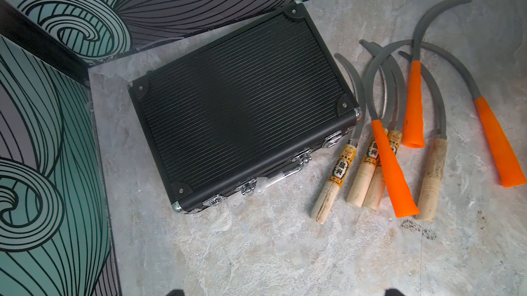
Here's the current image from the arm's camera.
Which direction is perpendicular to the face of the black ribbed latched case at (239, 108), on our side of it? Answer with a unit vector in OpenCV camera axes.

[-0.13, -0.29, -0.95]

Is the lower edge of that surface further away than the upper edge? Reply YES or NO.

NO

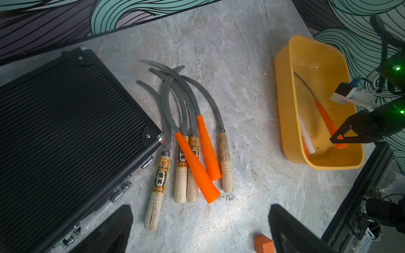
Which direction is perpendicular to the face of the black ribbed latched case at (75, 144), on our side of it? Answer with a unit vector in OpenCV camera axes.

[0.32, -0.19, -0.93]

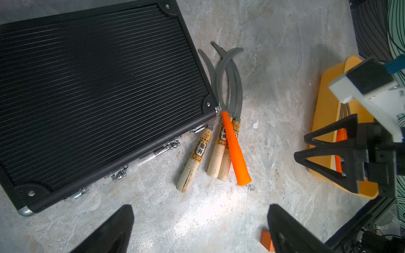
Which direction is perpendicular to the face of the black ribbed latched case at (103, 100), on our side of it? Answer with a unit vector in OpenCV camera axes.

[0.36, -0.05, -0.93]

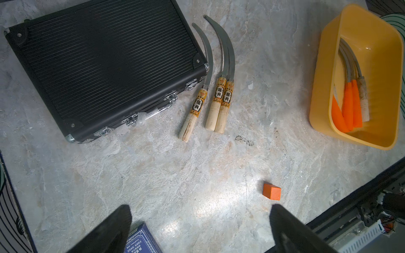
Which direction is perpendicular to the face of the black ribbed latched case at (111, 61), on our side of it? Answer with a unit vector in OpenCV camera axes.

[0.23, -0.08, -0.97]

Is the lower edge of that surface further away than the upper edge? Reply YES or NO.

NO

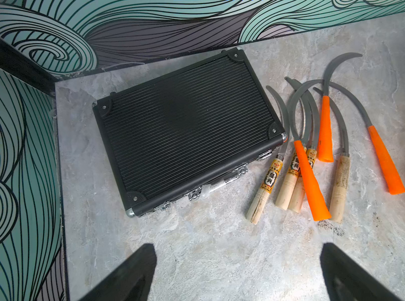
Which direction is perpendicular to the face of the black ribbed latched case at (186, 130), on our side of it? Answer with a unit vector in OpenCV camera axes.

[-0.13, -0.24, -0.96]

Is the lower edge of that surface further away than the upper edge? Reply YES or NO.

NO

